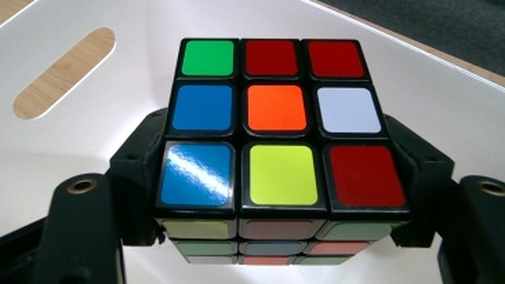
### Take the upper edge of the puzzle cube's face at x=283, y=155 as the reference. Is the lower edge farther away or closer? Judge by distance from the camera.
closer

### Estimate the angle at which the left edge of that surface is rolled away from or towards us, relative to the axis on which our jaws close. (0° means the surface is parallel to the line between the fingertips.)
away from us by 1°

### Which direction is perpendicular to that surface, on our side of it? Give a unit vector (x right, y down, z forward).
x=0.02, y=-0.47, z=-0.88

